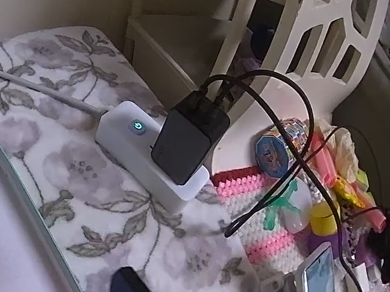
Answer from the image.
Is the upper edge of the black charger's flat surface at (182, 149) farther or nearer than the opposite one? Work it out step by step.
Normal (right, down, forward): (-0.48, 0.50, -0.72)
Result: nearer

